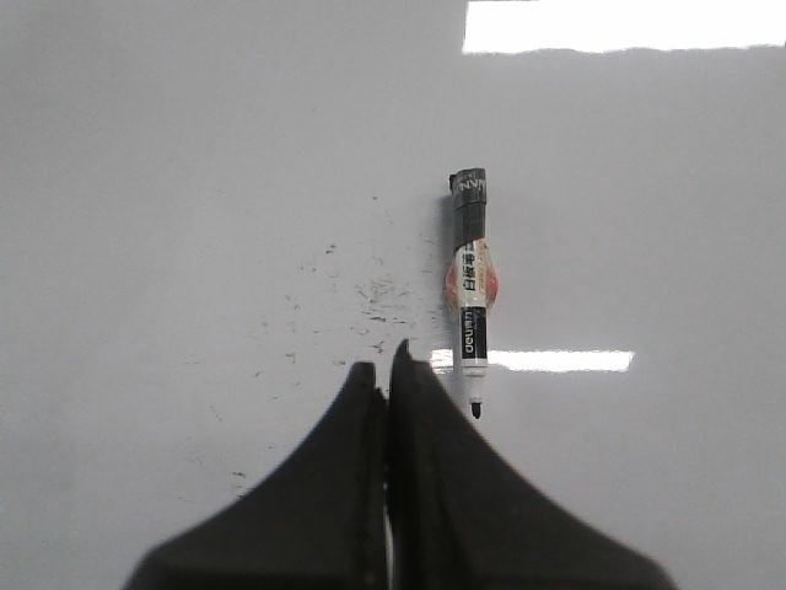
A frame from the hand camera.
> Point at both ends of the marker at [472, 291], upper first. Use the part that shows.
[470, 169] and [474, 417]
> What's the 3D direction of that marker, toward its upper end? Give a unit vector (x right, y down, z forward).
(0.01, -0.98, 0.18)
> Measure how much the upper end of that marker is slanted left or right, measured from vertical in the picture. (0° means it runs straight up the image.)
Left by 1 degree
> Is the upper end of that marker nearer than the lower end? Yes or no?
No
